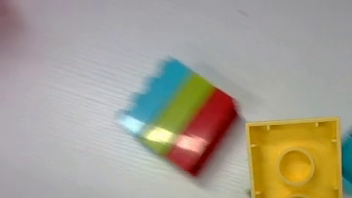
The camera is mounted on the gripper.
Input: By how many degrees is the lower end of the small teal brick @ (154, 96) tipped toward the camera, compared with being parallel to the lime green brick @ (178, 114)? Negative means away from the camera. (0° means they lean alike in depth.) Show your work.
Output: Ends: lower (128, 130); upper (181, 62)
Axis, upper to lower (right, down, forward): (-0.61, 0.77, -0.17)
Other ends: lower (149, 149); upper (206, 80)
Other axis, upper to lower: (-0.64, 0.76, -0.15)
Result: 1
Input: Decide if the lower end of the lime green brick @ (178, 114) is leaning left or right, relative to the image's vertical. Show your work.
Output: Ends: lower (149, 149); upper (206, 80)
Result: left
